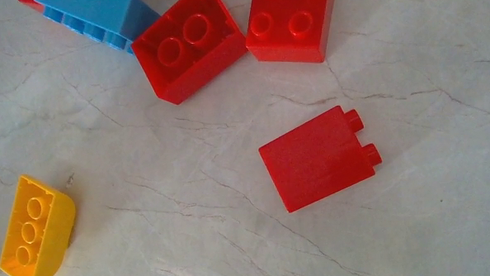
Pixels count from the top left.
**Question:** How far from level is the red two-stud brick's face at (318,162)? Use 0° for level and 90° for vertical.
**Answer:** 0 deg.

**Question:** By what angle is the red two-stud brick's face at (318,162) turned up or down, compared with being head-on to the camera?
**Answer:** Up by 2 deg.

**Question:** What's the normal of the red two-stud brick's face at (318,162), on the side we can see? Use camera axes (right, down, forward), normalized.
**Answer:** [-0.32, -0.11, -0.94]

